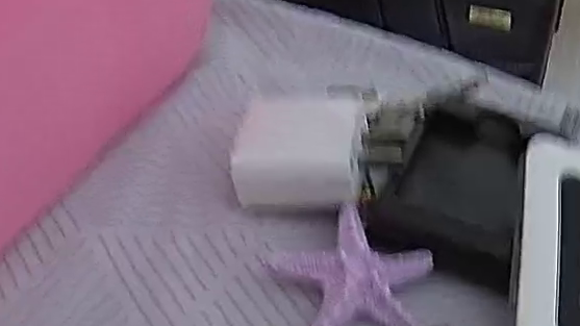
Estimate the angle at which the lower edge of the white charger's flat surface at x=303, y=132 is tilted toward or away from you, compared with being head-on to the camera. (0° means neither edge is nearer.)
toward me by 51°
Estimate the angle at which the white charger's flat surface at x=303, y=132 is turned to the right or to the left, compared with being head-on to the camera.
to the left by 6°
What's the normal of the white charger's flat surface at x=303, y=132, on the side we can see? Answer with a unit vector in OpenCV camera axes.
(-0.07, -0.76, -0.65)
